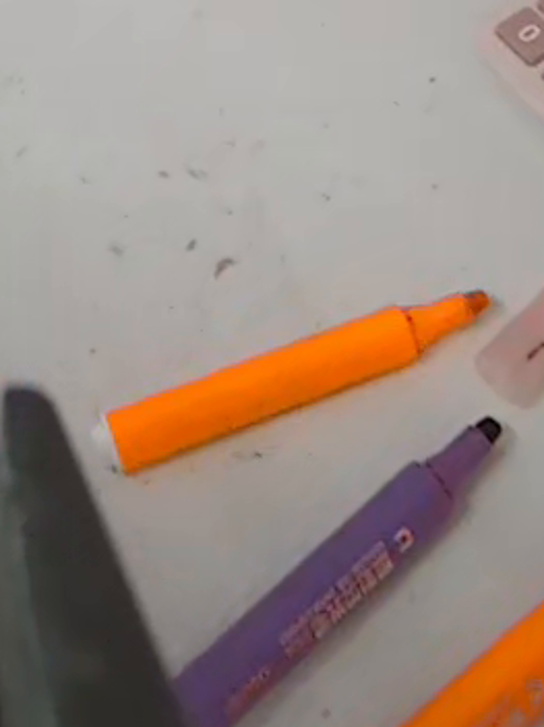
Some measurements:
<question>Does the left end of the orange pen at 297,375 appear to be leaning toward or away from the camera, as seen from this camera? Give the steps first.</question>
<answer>Ends: left 111,448; right 489,300
Axis, right to left (right, down, forward): [-0.92, 0.36, -0.14]
Result: Toward.</answer>
